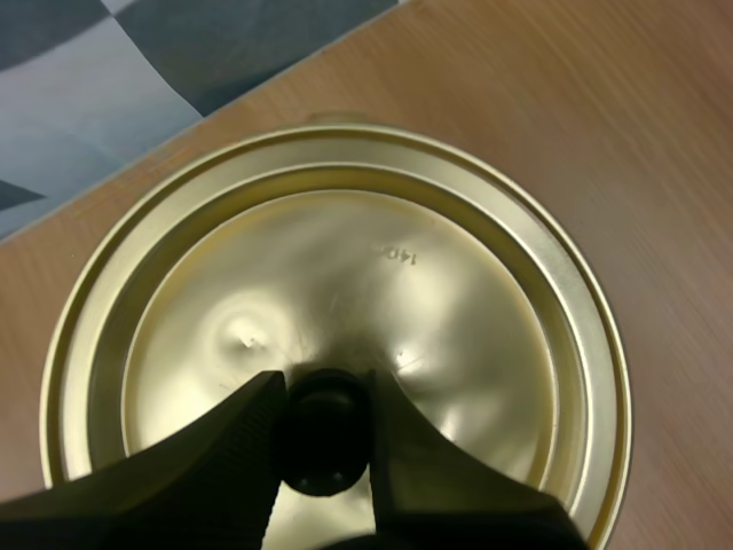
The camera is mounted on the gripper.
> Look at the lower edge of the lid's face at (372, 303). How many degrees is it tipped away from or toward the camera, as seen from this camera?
1° toward
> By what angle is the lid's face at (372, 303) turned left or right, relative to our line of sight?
2° left
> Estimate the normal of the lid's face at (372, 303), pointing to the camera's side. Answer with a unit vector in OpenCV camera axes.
x=-0.04, y=-0.08, z=-1.00
